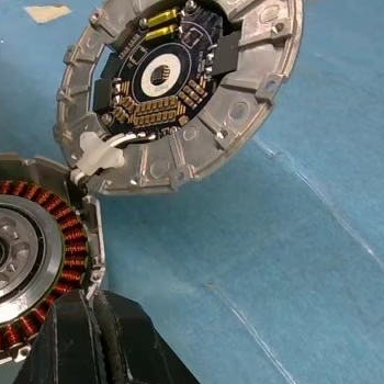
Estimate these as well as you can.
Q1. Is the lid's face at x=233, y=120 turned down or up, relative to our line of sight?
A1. Up.

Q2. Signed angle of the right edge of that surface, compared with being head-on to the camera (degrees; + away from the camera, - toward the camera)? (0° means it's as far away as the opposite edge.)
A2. -28

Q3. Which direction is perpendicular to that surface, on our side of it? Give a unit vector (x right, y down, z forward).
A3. (-0.47, -0.34, -0.81)

